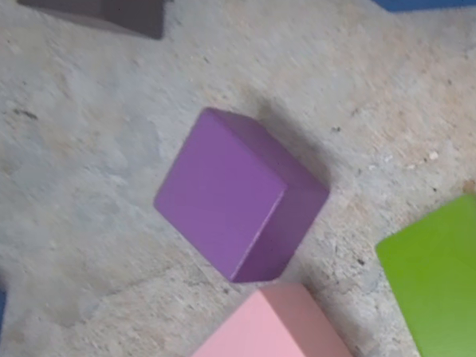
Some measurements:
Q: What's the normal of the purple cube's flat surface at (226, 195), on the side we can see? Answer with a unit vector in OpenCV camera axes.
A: x=-0.74, y=-0.01, z=-0.68
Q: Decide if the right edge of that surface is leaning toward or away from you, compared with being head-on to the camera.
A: toward me
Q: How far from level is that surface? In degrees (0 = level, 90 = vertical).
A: 2°
